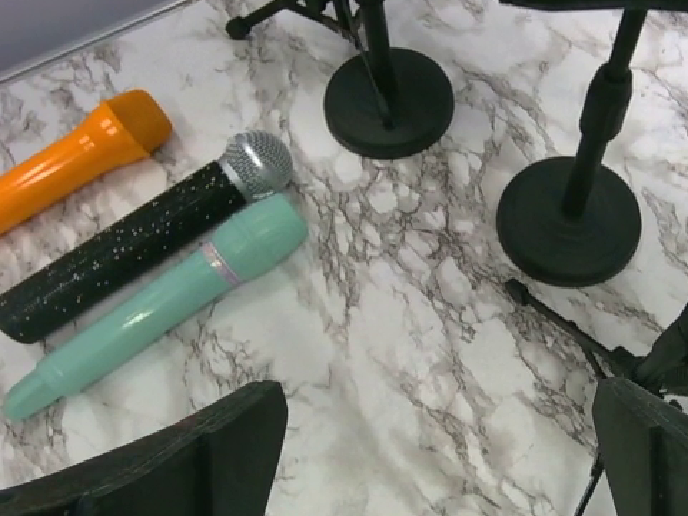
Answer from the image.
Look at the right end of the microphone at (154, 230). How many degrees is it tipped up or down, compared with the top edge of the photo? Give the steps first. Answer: Ends: right (285, 146); left (0, 329)
Result: 33° up
